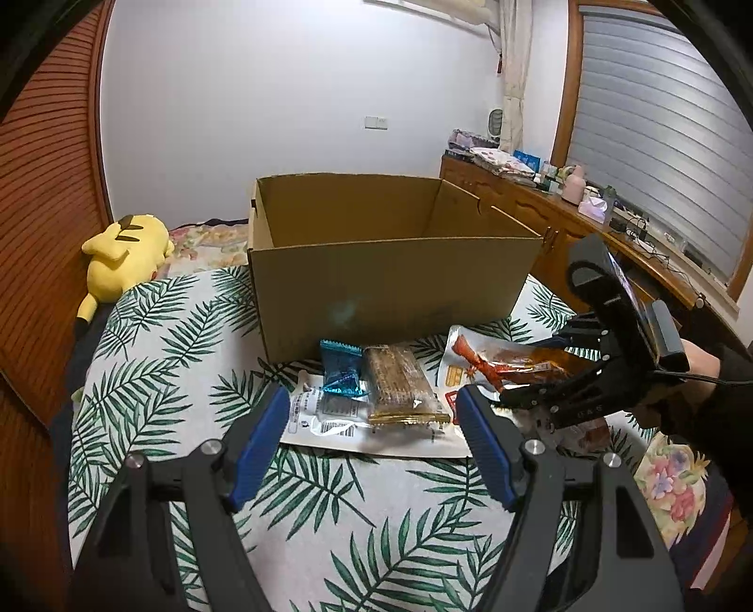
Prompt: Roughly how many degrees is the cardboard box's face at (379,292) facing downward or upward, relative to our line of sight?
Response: 40 deg downward

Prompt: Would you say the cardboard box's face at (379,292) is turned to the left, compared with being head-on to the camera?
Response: nope

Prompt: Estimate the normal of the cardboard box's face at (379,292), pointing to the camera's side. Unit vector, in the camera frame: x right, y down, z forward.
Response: x=0.35, y=0.64, z=-0.69

